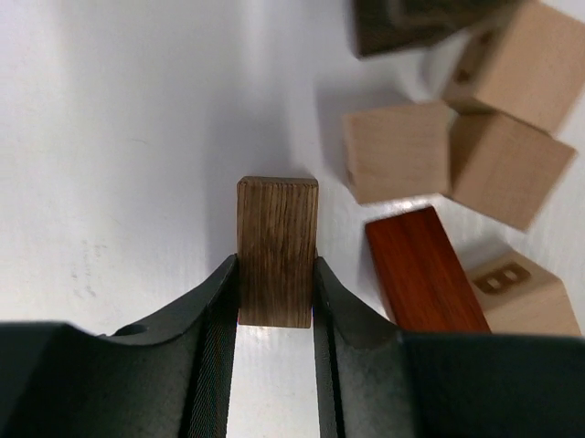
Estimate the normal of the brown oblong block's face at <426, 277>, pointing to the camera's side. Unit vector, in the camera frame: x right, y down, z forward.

x=-0.15, y=-0.45, z=-0.88

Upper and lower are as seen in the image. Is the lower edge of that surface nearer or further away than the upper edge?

Nearer

